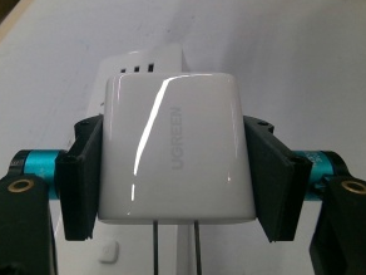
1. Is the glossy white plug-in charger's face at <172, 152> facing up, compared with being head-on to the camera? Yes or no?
yes
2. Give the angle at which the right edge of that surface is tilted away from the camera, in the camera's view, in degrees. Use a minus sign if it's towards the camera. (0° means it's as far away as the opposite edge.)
2
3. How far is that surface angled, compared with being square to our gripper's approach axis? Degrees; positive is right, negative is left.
-4
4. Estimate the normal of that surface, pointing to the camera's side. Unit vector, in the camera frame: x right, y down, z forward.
x=0.06, y=-0.29, z=-0.95
